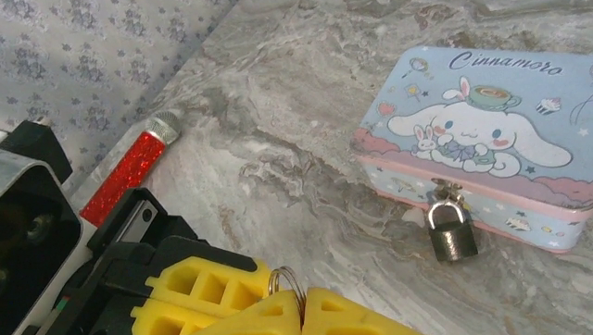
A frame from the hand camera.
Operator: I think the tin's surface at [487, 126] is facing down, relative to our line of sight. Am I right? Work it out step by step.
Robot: Normal (right, down, forward): [-0.42, -0.52, -0.74]
Result: no
